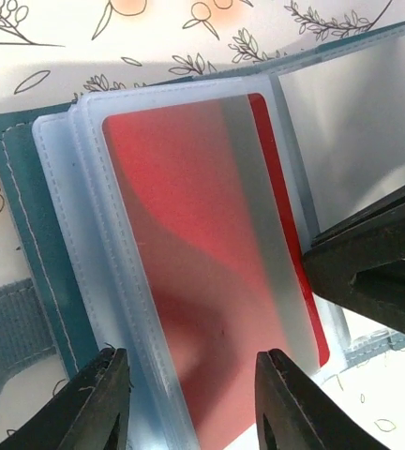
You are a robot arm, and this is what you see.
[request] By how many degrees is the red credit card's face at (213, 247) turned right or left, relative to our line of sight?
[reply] 37° right.
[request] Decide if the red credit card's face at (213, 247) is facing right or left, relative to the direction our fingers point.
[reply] Right.
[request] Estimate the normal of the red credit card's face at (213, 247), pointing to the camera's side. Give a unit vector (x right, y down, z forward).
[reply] [0.58, -0.05, -0.81]
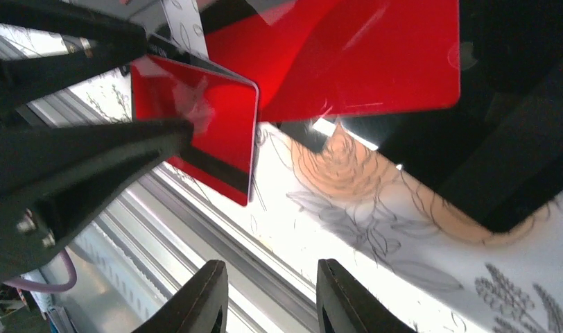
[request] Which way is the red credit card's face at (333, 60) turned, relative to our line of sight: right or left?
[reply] Left.
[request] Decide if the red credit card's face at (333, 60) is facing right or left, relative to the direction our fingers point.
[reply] Left.
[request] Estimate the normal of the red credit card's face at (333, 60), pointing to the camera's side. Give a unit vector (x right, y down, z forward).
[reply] [-0.58, 0.30, -0.76]
